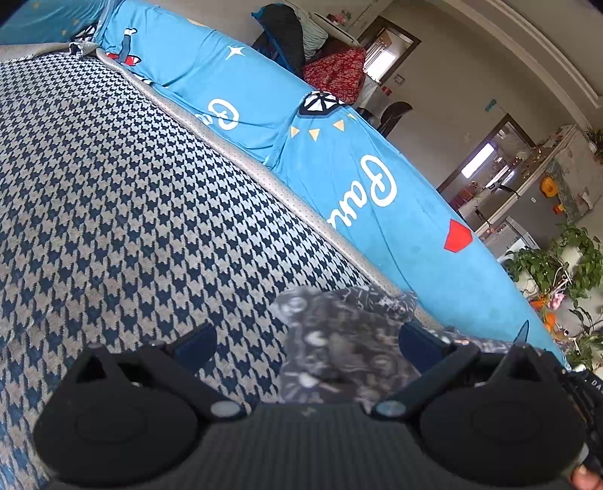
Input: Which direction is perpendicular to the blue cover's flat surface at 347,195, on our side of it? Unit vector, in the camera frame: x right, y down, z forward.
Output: [-0.17, 0.20, -0.97]
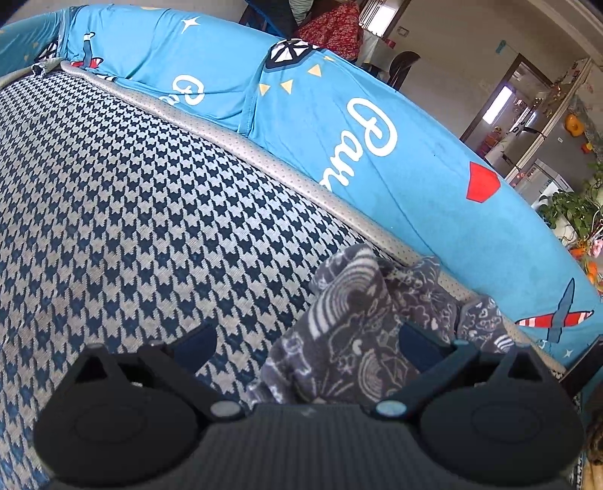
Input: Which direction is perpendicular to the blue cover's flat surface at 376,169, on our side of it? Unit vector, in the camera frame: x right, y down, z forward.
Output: [-0.24, 0.32, -0.92]
